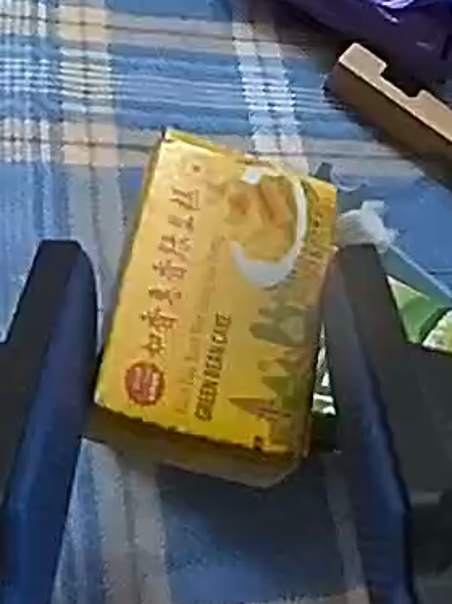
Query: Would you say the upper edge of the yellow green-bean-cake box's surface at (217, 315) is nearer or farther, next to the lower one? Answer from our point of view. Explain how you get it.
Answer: Normal (right, down, forward): (0.25, -0.37, -0.90)
Result: Farther
